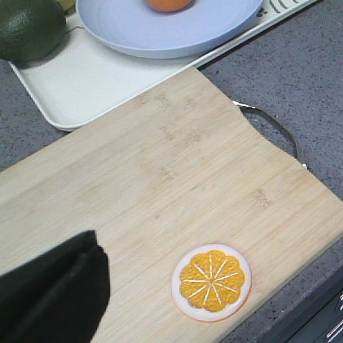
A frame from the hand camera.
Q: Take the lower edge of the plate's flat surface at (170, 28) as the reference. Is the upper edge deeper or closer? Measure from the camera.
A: Deeper.
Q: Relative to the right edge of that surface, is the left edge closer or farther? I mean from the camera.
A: Farther.
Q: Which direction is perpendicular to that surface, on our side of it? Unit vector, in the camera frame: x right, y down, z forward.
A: [-0.24, -0.56, -0.79]
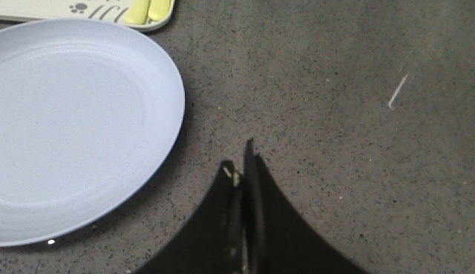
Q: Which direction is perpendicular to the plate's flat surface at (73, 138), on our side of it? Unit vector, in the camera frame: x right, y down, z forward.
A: [0.08, -0.54, -0.84]
